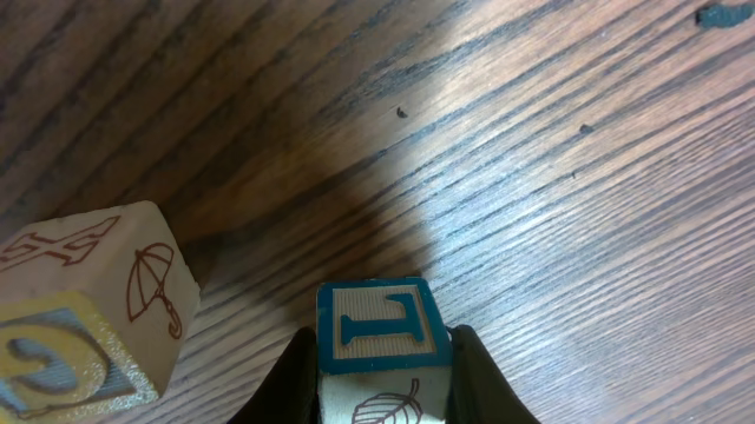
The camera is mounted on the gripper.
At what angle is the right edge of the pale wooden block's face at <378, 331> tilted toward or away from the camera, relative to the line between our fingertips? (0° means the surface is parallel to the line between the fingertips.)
1° toward.
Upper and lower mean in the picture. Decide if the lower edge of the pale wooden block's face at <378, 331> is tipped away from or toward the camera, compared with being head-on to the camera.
Toward.
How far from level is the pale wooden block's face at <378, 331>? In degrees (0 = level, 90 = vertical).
89°.
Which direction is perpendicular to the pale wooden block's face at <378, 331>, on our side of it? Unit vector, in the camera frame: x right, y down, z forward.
[-0.01, -0.86, -0.50]
